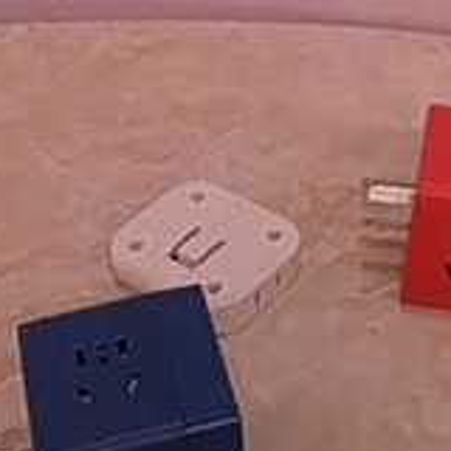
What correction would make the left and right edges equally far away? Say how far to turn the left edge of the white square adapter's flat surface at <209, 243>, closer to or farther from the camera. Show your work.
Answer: Normal (right, down, forward): x=-0.04, y=-0.74, z=-0.67
Result: turn it 4 degrees closer to the camera
